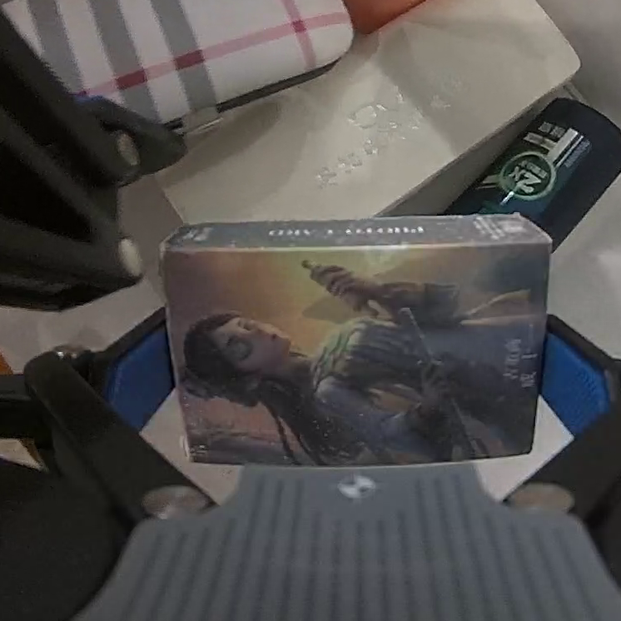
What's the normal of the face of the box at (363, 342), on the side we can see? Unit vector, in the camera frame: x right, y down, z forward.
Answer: (-0.05, 0.34, -0.94)
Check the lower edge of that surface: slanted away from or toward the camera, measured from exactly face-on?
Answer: away
